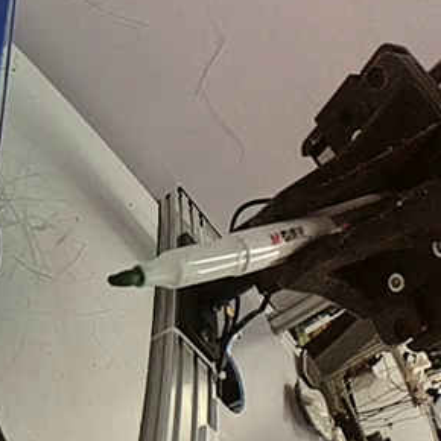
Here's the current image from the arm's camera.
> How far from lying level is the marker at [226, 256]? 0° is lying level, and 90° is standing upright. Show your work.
Ends: left [109, 286]; right [342, 220]
Axis, right to left (right, down, forward): (-0.71, 0.14, -0.69)
Up: (0.81, -0.53, -0.22)
Result: 30 deg
